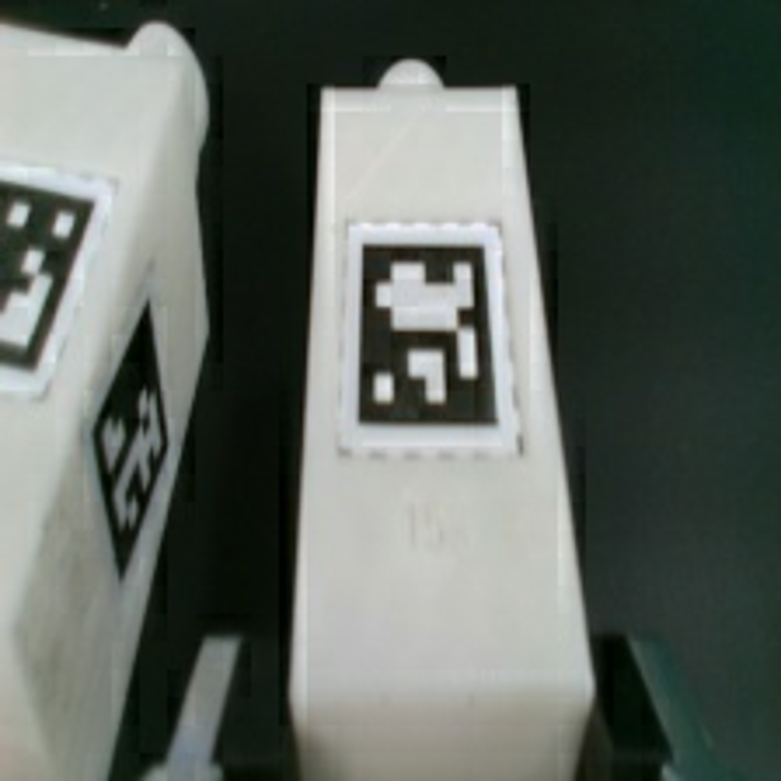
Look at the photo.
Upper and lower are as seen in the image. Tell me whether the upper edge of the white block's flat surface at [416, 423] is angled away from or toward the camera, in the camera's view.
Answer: Away
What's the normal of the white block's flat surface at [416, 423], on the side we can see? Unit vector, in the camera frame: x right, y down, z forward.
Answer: (-0.02, -0.58, -0.81)
